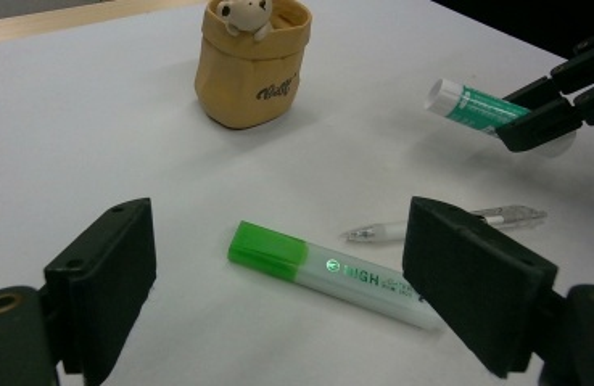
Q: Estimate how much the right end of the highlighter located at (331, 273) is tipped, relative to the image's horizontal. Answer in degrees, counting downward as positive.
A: 20
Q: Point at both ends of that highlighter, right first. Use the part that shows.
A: (446, 314) and (232, 238)
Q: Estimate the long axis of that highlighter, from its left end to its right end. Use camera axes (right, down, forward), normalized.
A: x=0.95, y=0.31, z=-0.04
